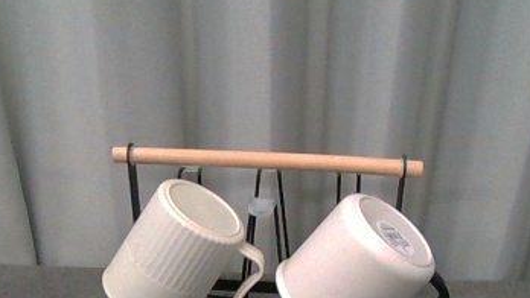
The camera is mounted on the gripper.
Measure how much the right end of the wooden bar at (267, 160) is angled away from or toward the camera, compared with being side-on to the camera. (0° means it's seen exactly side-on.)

Toward the camera by 6 deg

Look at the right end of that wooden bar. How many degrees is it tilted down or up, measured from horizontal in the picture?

Down by 3 deg

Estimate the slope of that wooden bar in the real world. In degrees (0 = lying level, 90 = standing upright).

0 deg

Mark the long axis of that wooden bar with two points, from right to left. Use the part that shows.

(423, 168) and (111, 154)

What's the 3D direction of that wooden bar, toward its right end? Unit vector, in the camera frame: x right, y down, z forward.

x=0.99, y=0.04, z=-0.10

